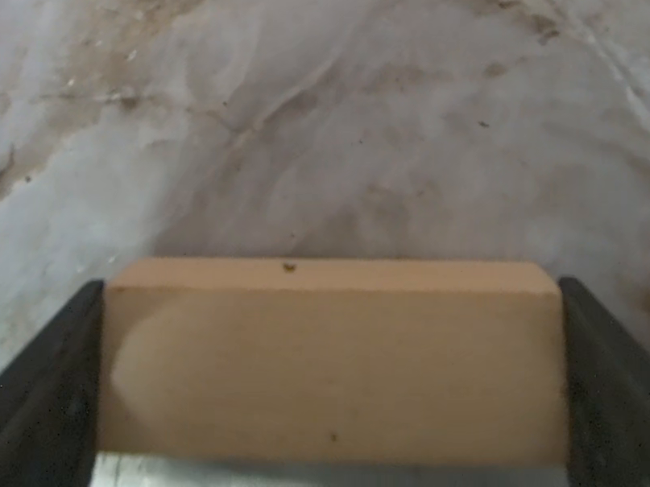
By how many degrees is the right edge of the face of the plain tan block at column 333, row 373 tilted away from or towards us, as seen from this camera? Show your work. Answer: Normal (right, down, forward): [-0.04, 0.25, -0.97]
Result: 1 degree towards us
